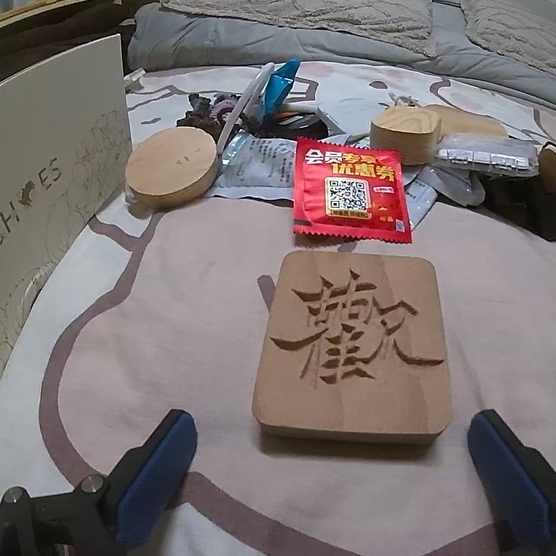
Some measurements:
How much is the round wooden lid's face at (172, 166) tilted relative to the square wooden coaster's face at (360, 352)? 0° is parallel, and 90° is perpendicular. 23 deg
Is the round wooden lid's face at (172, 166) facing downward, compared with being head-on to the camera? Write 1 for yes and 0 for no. 0
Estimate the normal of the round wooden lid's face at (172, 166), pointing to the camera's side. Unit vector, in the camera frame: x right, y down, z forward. (0.04, -0.37, -0.93)
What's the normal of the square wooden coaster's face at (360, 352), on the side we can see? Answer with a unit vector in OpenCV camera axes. (-0.14, -0.67, -0.73)
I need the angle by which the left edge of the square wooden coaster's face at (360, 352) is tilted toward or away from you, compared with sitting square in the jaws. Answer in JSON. {"direction": "away", "degrees": 2}
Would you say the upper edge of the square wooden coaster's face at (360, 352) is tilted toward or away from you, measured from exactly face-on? Away
